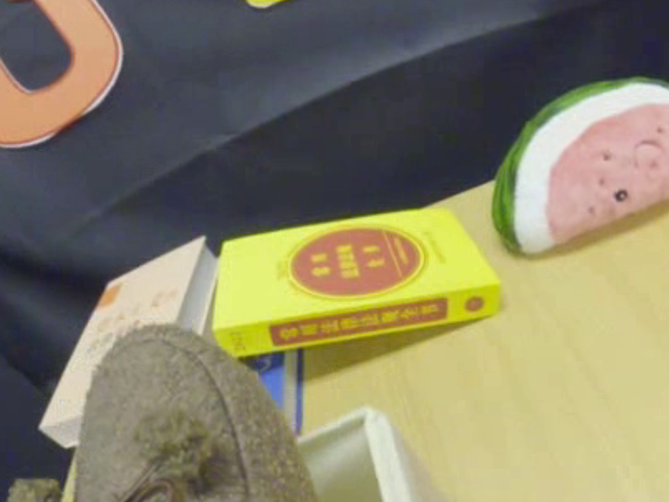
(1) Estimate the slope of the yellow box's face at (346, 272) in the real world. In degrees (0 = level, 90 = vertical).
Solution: 18°
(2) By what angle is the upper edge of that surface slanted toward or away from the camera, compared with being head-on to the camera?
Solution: 54° away
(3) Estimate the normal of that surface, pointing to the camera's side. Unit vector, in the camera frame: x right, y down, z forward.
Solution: (-0.12, -0.83, -0.55)
